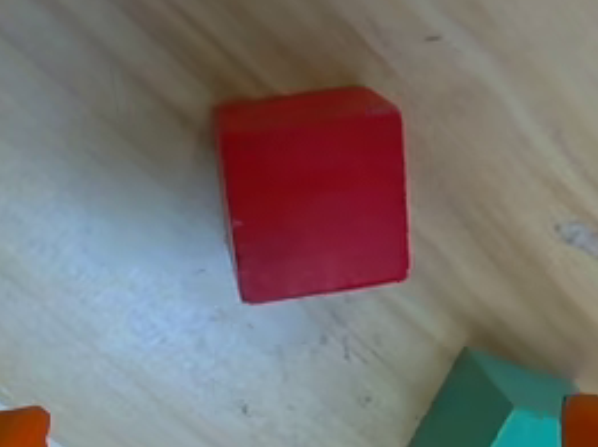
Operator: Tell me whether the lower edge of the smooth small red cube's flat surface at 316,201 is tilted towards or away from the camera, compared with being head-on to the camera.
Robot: away
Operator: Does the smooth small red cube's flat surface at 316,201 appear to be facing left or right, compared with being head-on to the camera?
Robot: right
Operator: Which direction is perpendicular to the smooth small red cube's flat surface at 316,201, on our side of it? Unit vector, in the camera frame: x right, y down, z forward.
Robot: [0.15, 0.28, -0.95]
